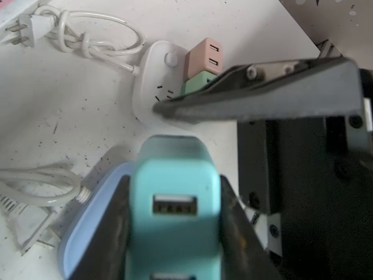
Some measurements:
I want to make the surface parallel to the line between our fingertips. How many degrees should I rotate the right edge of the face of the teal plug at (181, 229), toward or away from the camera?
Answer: Turn it toward the camera by 1°.
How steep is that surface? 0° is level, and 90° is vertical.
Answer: 37°.
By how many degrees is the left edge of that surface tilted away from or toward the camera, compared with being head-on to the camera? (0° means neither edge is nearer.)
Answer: Toward by 4°.
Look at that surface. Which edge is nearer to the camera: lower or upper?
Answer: Upper.
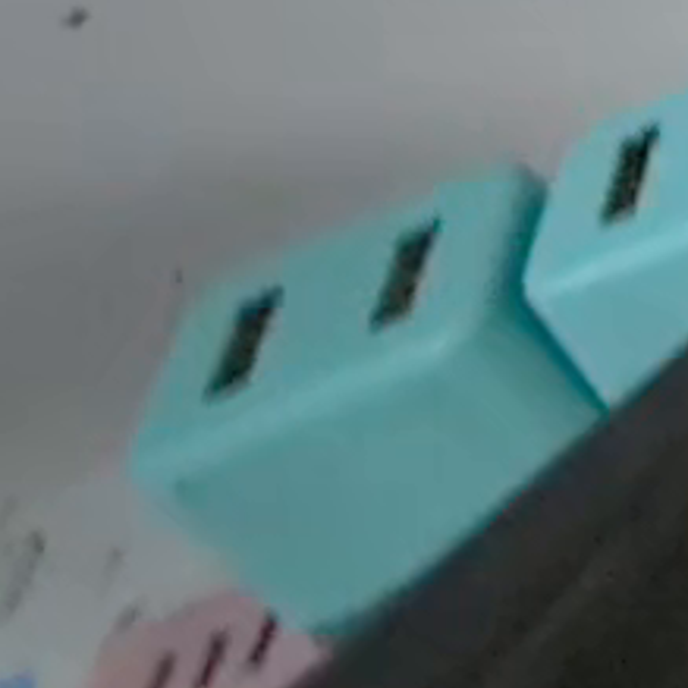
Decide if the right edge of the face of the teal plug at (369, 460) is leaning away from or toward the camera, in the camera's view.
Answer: Toward.
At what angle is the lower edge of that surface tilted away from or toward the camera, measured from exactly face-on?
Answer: Away by 55°.
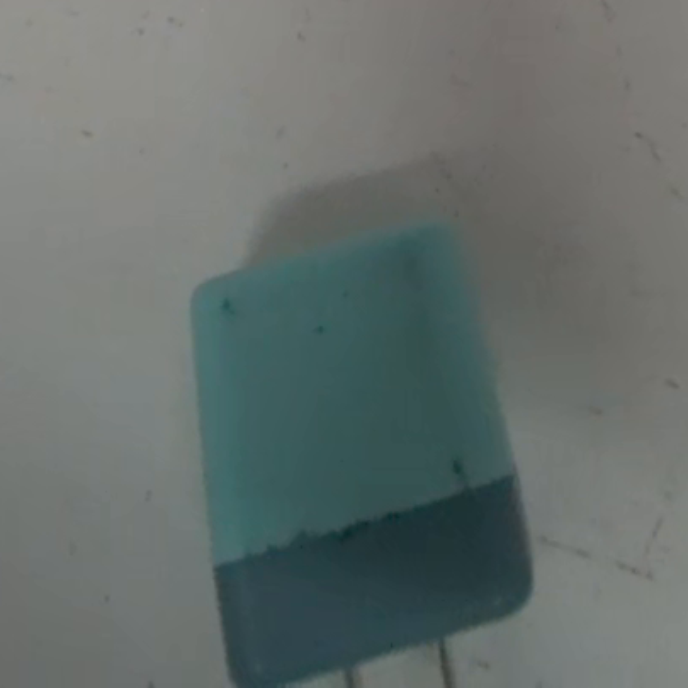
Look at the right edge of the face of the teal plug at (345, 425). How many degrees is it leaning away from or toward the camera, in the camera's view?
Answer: Toward by 8°.
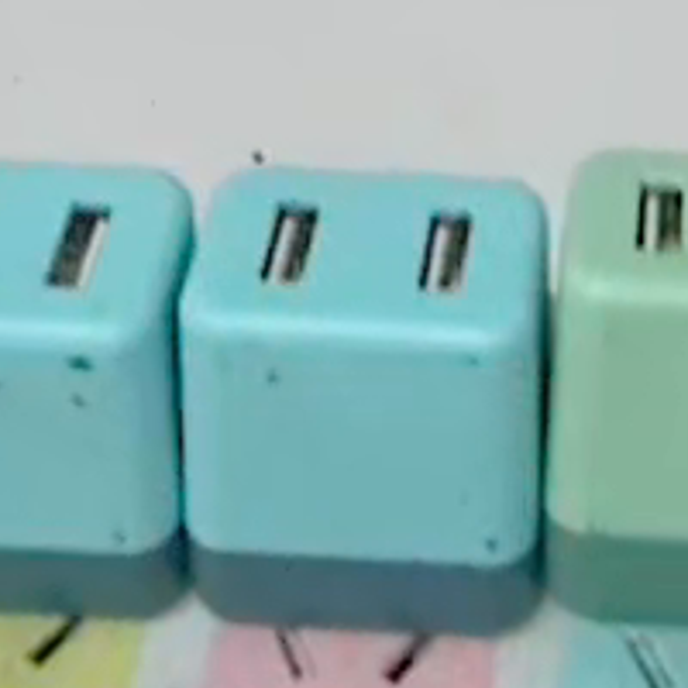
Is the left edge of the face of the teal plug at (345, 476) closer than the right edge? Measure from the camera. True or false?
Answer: False.
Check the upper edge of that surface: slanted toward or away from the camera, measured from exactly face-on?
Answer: Toward.
